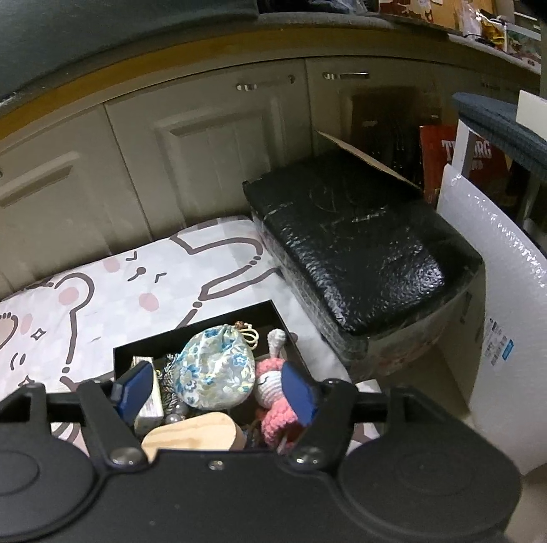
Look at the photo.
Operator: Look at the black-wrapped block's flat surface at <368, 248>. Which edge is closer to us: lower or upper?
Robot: lower
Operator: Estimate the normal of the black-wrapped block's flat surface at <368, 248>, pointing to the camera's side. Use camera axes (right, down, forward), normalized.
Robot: (-0.13, -0.64, -0.75)
